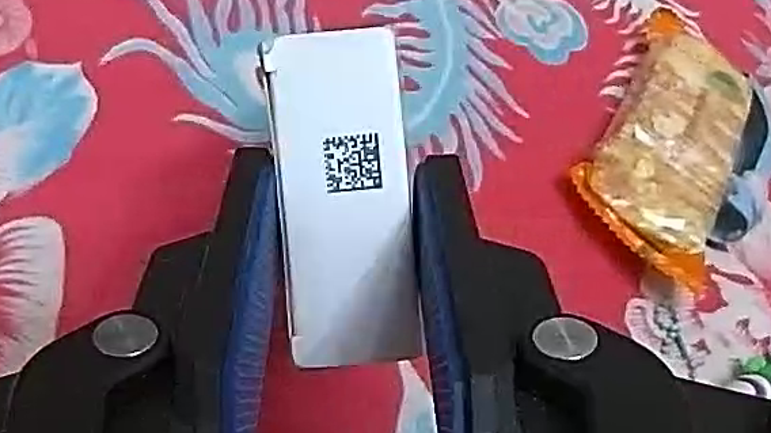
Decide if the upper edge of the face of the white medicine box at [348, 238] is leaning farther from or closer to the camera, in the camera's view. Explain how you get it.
Normal (right, down, forward): [0.00, 0.25, -0.97]
Result: Closer to the camera

